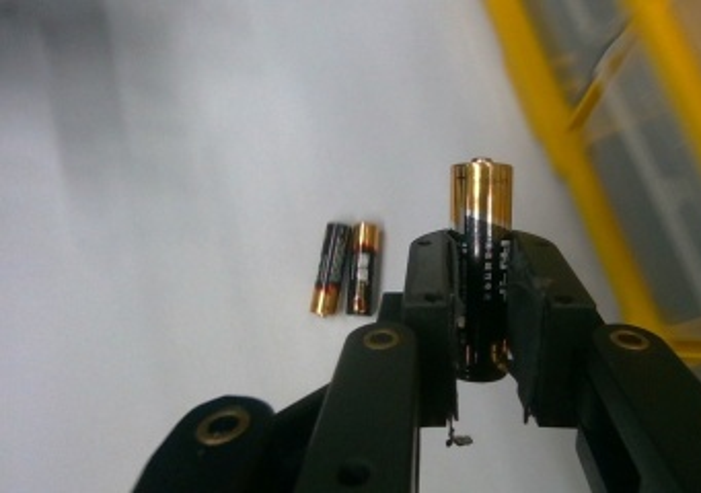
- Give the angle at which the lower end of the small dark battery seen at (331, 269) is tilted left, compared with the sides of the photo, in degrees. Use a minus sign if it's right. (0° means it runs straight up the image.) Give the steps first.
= Ends: lower (323, 315); upper (339, 223)
Result: 10
